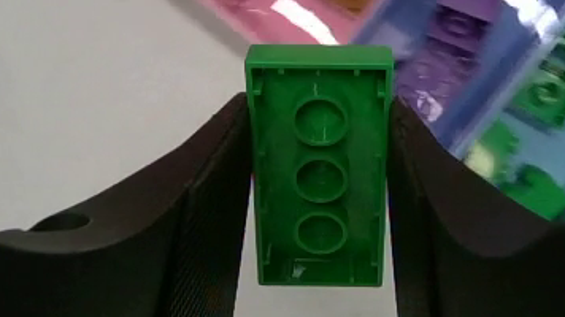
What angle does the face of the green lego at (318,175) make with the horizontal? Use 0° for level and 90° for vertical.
24°
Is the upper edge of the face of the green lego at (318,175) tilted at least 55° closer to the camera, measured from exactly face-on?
no
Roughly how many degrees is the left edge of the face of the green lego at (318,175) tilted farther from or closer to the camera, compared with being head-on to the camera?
farther by 2°
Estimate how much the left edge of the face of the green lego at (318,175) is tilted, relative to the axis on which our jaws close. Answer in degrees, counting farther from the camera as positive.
-1
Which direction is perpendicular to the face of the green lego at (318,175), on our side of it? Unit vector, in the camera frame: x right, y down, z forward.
x=-0.08, y=0.51, z=-0.85
